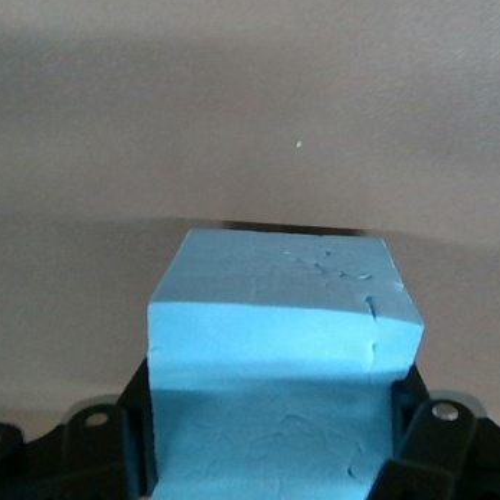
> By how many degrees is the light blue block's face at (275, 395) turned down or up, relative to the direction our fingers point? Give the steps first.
Normal (right, down, forward): [-0.04, 0.22, -0.97]
Fingers: [0.11, -0.28, 0.95]
Result: Up by 3°.
